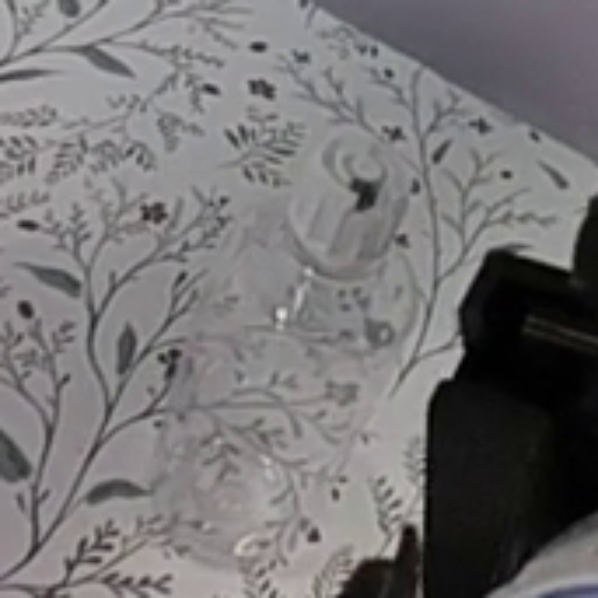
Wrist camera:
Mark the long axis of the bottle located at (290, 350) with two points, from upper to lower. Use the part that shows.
(378, 141) and (206, 560)
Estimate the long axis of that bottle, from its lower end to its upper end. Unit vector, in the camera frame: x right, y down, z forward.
x=0.28, y=-0.65, z=0.71
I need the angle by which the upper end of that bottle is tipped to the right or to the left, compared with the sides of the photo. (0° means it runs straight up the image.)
22 deg to the right
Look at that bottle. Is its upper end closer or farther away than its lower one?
Farther away
